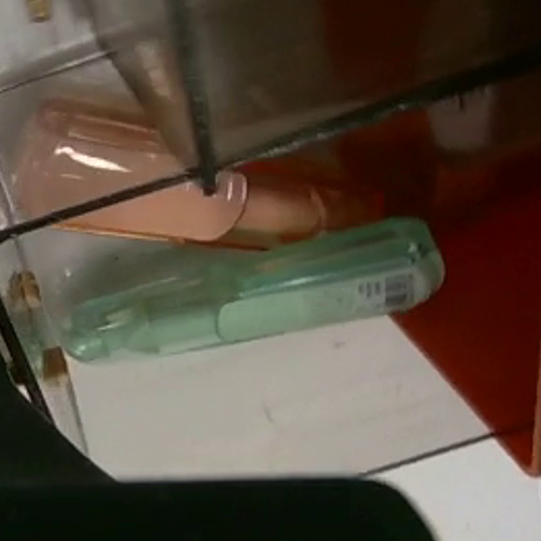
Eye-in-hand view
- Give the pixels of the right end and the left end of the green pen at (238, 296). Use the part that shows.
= (441, 258) and (56, 329)
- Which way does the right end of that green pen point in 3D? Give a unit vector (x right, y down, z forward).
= [0.98, -0.21, -0.03]
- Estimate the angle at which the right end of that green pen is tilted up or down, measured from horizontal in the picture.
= Up by 11 degrees
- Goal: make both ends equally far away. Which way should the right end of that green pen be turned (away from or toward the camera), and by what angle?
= Turn it away from the camera by 4 degrees
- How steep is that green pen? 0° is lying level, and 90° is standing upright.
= 18 degrees
